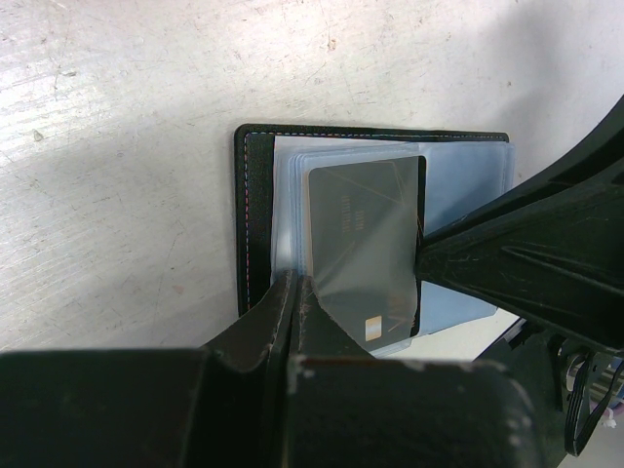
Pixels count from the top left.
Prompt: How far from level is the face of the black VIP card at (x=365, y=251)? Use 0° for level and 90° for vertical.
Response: 5 deg

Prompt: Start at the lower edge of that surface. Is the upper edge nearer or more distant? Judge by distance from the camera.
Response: Nearer

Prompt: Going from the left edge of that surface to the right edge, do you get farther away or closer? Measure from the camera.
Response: Farther away

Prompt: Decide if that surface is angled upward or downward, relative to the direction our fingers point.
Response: Up

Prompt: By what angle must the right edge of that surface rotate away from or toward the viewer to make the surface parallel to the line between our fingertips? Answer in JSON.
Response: {"turn": "toward", "degrees": 27}

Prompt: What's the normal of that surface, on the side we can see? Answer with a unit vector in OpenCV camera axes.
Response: x=0.45, y=0.20, z=-0.87

